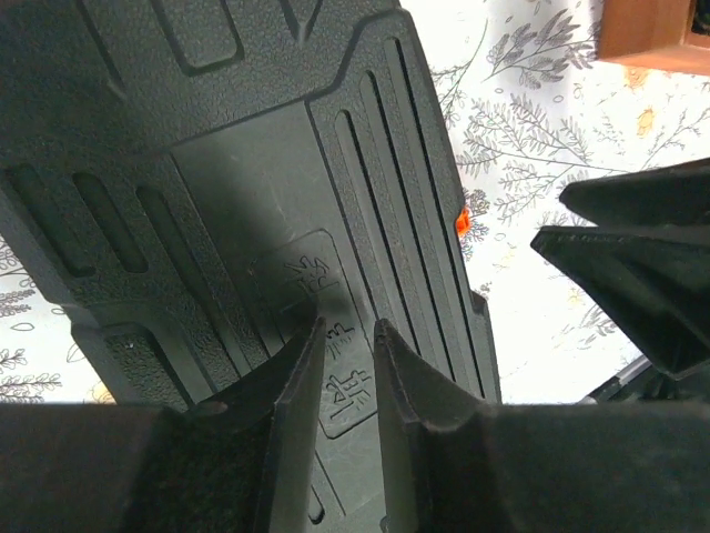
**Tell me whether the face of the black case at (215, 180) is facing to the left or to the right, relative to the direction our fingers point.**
Right.

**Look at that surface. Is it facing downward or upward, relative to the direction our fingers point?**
Up.

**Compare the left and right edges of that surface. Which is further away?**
Right.

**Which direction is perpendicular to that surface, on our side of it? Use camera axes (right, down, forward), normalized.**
[0.43, 0.26, -0.86]

